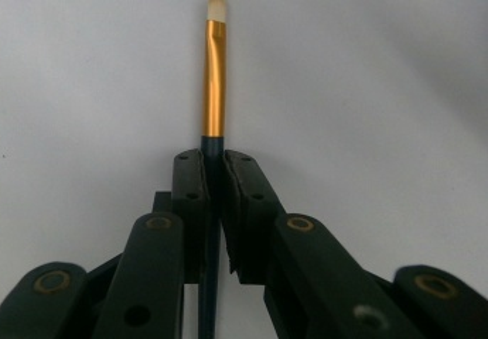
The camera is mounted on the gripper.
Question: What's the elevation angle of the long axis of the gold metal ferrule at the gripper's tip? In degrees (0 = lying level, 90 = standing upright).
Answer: 0 degrees.

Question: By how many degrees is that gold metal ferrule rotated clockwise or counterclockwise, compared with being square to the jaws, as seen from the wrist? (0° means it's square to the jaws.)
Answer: 1 degree clockwise.

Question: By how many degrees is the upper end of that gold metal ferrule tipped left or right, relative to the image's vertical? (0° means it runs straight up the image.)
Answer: 2 degrees right.

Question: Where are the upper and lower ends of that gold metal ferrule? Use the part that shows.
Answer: [217, 20] and [212, 136]

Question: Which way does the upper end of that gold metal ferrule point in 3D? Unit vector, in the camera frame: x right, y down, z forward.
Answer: (0.05, -0.98, -0.16)

